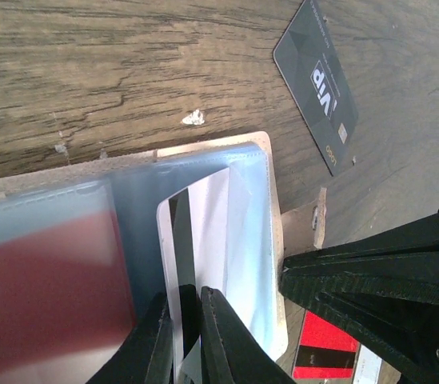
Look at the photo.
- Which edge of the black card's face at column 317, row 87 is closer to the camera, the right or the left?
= left
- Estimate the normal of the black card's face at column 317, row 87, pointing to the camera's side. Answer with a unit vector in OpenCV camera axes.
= x=0.73, y=0.03, z=-0.68
